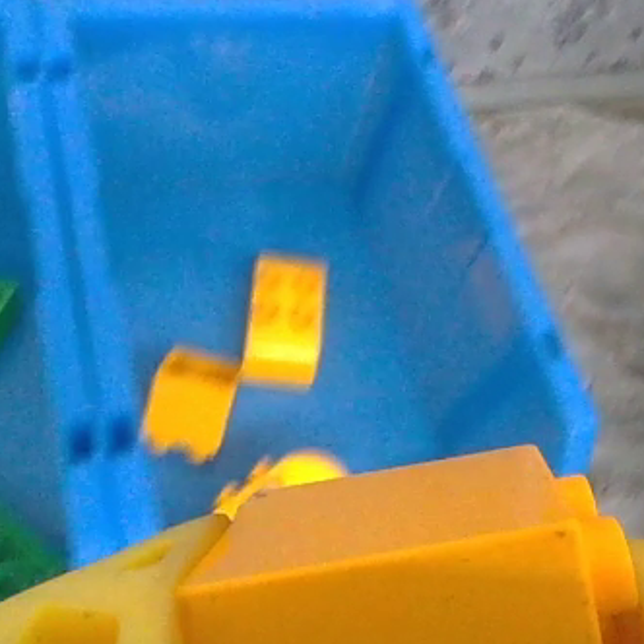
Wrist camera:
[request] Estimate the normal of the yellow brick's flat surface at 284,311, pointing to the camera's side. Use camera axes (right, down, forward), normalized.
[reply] x=0.23, y=-0.46, z=-0.85
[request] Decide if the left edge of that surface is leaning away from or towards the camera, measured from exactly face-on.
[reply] Towards the camera
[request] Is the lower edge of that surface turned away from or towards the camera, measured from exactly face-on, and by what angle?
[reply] Towards the camera by 29 degrees
